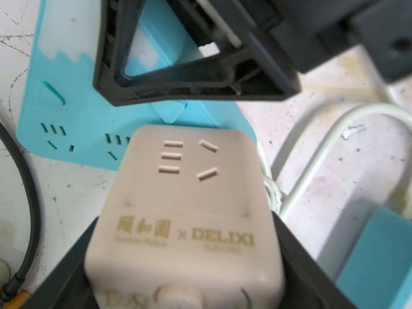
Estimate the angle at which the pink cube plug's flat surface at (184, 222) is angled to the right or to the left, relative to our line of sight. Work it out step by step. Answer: Normal (right, down, forward): [0.09, -0.68, -0.73]
Result: To the right by 2°.
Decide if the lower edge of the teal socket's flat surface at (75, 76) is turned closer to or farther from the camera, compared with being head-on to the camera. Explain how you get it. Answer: Normal (right, down, forward): [-0.15, 0.67, -0.73]
Result: Farther from the camera.
